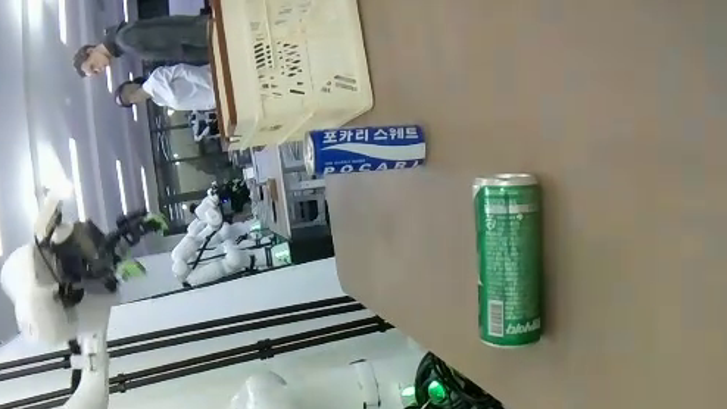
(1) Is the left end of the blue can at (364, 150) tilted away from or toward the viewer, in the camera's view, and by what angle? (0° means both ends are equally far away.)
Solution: 21° toward
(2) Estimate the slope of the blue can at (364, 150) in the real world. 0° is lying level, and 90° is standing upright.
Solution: 86°
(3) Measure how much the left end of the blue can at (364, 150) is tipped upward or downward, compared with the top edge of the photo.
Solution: 3° down
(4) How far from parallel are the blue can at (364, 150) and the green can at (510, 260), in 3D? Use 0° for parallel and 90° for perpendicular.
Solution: 88°
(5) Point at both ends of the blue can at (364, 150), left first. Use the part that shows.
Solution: (304, 153) and (424, 147)
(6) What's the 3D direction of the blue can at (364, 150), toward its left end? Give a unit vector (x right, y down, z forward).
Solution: (-0.94, 0.08, -0.34)
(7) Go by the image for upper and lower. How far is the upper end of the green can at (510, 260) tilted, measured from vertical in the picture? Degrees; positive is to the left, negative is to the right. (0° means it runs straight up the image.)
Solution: 1
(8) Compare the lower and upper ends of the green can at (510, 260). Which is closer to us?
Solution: upper
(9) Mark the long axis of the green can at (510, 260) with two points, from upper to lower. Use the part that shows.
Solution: (507, 174) and (511, 346)
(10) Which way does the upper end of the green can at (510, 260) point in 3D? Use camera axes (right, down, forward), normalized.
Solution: (-0.09, -0.99, -0.08)
